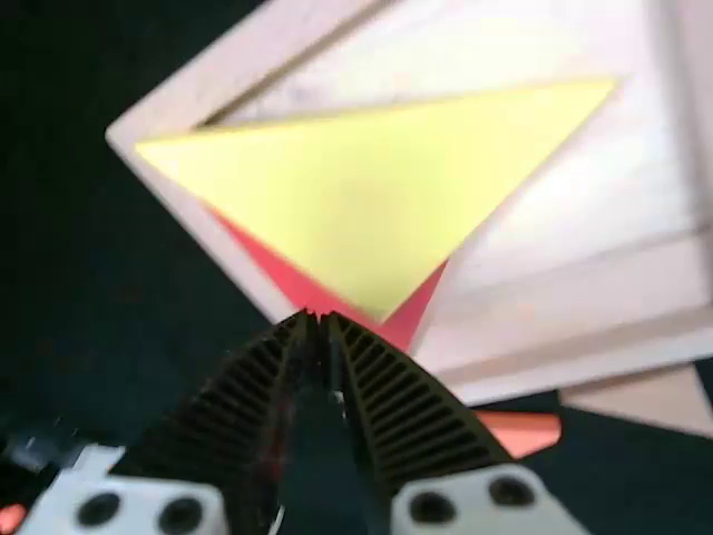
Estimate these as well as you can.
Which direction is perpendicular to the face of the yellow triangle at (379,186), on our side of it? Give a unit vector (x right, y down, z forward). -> x=-0.12, y=0.62, z=-0.78
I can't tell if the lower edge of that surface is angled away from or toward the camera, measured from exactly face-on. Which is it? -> Away.
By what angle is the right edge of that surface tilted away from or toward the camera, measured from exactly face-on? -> Toward by 5°.
